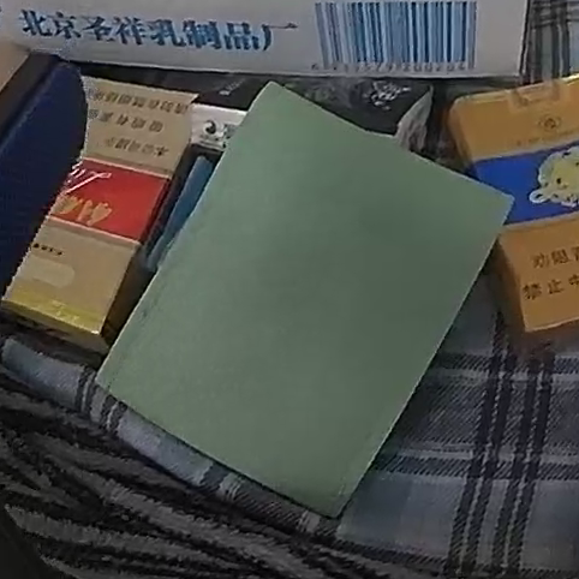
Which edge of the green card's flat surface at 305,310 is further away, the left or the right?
Left.
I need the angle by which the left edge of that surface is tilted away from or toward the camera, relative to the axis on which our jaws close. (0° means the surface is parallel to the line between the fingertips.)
Away by 5°.
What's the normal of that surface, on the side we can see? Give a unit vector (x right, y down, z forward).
[-0.20, 0.04, -0.98]
